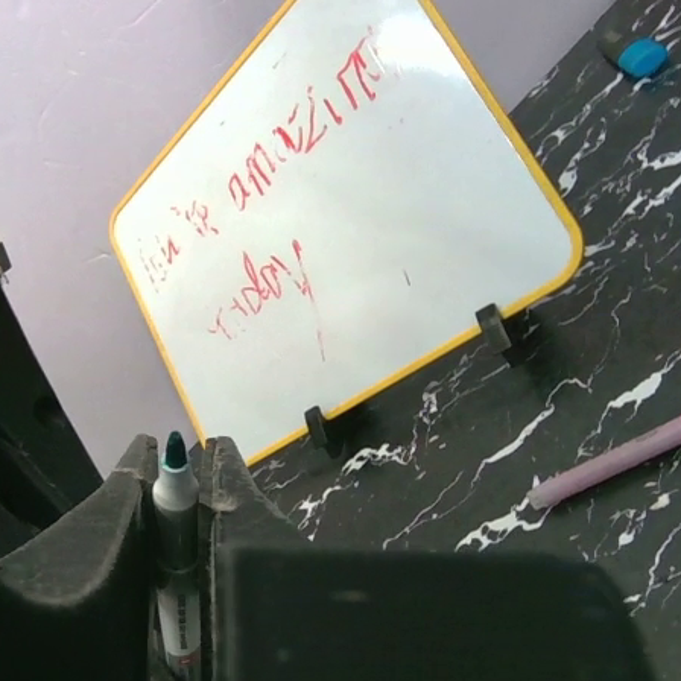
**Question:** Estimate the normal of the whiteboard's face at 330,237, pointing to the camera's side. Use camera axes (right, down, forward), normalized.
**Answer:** (-0.53, 0.10, -0.84)

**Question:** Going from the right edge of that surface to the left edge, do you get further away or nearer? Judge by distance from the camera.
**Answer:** further away

